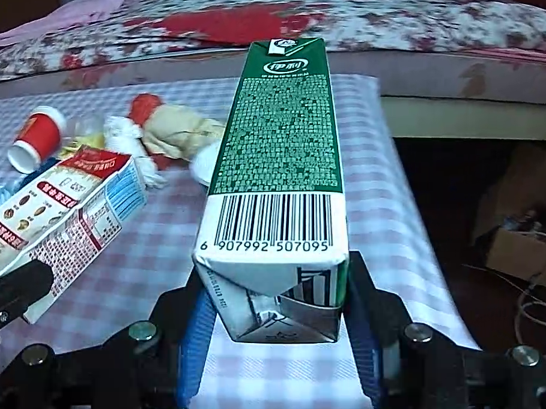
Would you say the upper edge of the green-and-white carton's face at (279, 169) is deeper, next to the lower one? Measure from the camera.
yep
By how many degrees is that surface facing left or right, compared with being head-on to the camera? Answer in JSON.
{"direction": "left", "degrees": 6}
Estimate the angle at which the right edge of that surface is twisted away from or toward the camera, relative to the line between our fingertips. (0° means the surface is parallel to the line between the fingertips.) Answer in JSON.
{"direction": "toward", "degrees": 4}
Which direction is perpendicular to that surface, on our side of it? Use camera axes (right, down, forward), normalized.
(-0.08, -0.66, -0.75)
